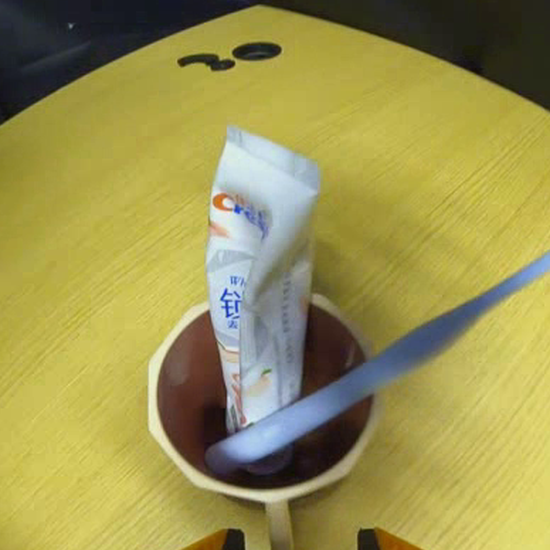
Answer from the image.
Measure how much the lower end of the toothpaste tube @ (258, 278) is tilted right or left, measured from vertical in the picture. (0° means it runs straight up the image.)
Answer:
2° right
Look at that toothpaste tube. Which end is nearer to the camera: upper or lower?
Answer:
upper
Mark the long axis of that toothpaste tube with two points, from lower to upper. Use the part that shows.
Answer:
(264, 431) and (255, 126)
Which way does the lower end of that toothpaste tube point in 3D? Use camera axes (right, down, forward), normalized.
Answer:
x=0.01, y=0.88, z=0.47
